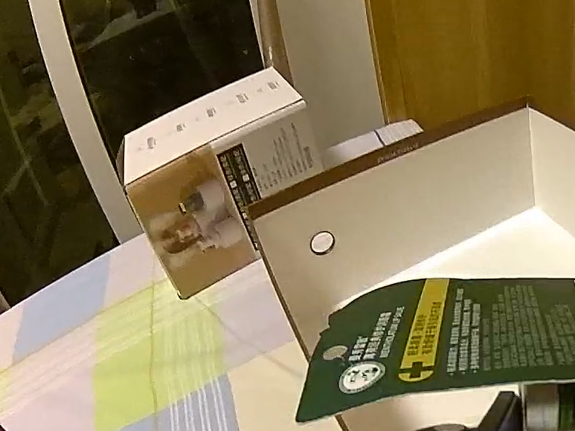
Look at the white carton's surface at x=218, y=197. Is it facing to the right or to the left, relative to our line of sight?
to the right
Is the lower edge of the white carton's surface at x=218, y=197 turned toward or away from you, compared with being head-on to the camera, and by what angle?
24 degrees away from me
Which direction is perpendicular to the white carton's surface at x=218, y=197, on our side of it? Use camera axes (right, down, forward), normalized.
(0.28, 0.42, -0.86)
